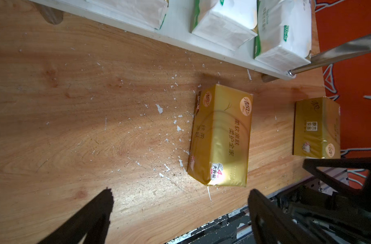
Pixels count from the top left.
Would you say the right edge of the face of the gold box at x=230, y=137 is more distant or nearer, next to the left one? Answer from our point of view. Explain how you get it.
Normal (right, down, forward): x=0.36, y=-0.05, z=-0.93
Result: more distant
